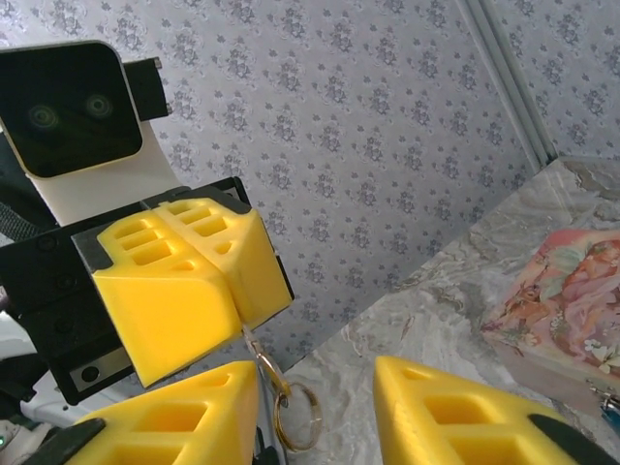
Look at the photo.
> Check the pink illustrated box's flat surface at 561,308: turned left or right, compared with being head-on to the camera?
left
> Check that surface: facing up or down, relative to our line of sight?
up
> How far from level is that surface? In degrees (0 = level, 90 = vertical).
1 degree
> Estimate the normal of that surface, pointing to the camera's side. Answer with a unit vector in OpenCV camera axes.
x=-0.57, y=-0.74, z=-0.35
